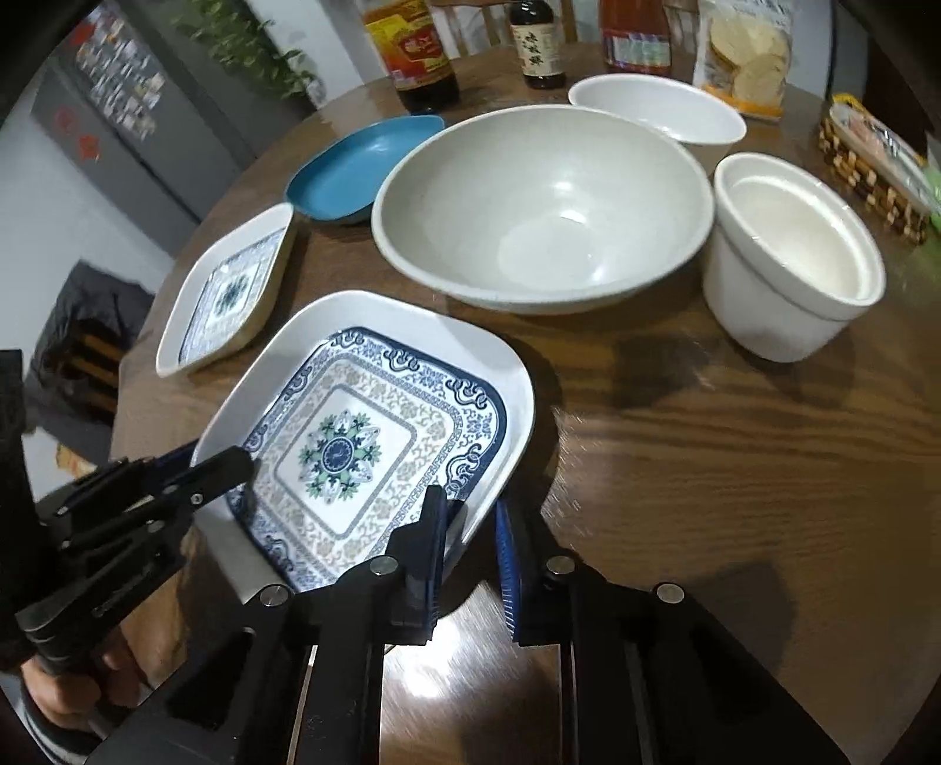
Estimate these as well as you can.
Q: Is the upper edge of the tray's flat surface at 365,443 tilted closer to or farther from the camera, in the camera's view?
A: Farther.
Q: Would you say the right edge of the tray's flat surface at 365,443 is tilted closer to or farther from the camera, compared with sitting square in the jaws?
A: Closer.
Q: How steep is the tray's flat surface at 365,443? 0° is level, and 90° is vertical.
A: 1°.
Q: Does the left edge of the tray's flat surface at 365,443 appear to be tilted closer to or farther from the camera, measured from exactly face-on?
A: Farther.
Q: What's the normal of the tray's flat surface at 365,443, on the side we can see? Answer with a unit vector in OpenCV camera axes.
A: [-0.26, -0.42, -0.87]
